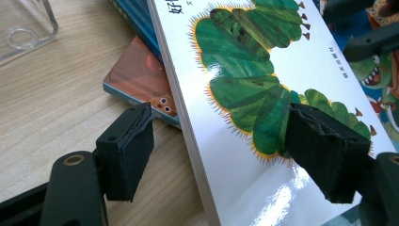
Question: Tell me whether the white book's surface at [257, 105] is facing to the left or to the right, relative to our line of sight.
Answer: Right.

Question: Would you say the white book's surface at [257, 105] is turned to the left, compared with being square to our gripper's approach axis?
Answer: No.

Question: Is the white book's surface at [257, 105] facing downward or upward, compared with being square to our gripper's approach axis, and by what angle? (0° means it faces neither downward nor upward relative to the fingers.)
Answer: 38 degrees up.

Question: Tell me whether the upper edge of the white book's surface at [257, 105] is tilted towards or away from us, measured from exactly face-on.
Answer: Away.

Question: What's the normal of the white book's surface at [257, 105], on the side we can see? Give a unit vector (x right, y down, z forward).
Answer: (0.30, -0.32, -0.90)

